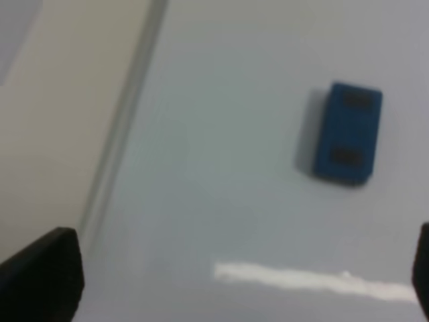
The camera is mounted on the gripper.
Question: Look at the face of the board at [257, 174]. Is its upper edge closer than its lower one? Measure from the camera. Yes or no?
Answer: no

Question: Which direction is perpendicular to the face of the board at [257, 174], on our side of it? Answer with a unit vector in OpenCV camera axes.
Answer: x=-0.04, y=-0.34, z=-0.94

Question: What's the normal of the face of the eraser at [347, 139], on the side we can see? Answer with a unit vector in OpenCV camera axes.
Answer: x=-0.09, y=-0.32, z=-0.94

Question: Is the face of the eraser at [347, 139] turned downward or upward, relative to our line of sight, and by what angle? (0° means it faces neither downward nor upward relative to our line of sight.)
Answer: 22° up

